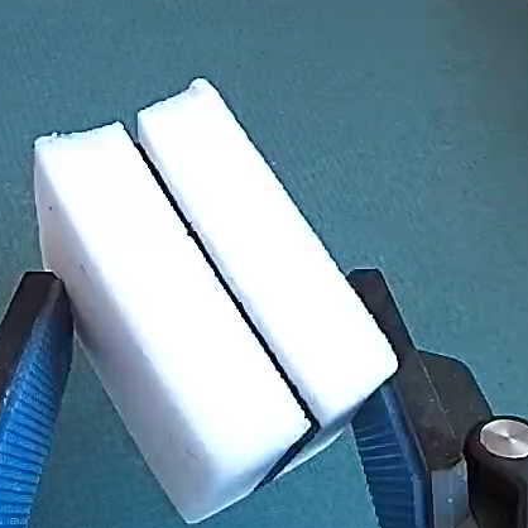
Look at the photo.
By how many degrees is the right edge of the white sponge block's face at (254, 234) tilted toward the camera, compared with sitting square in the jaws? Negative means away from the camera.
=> -3
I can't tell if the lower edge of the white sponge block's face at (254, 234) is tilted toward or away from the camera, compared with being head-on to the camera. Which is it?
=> toward
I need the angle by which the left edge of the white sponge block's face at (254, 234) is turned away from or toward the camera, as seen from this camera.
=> 8 degrees toward
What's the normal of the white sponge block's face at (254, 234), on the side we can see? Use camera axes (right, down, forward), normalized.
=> [0.13, -0.36, -0.92]
